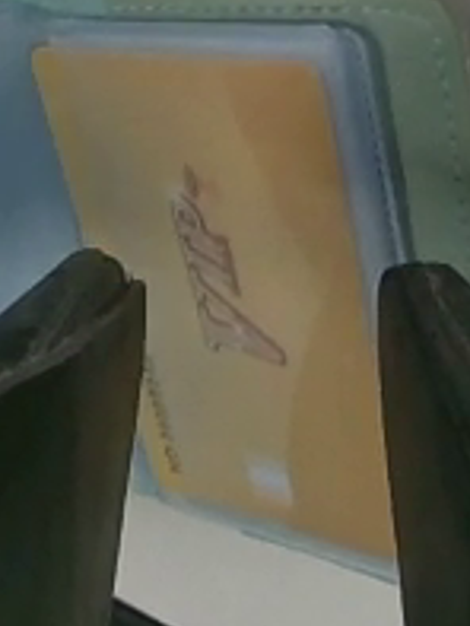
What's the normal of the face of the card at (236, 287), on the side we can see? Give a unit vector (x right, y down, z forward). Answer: [-0.60, 0.51, -0.62]
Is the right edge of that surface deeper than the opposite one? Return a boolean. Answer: false
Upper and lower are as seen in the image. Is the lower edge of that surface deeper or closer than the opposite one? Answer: deeper
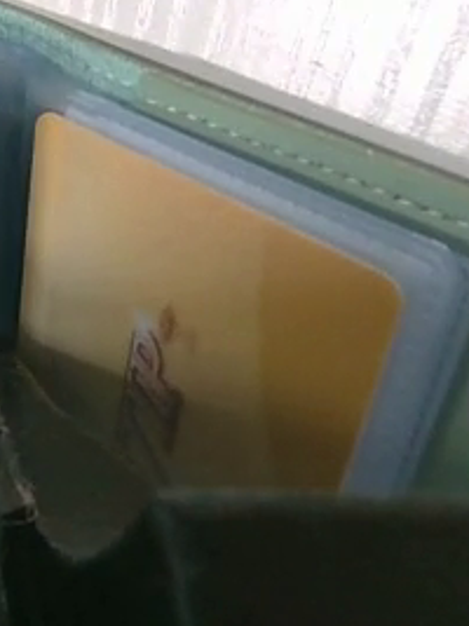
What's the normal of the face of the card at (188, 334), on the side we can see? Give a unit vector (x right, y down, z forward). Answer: [-0.55, 0.29, -0.78]
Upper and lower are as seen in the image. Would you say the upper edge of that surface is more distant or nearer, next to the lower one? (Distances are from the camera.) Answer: nearer
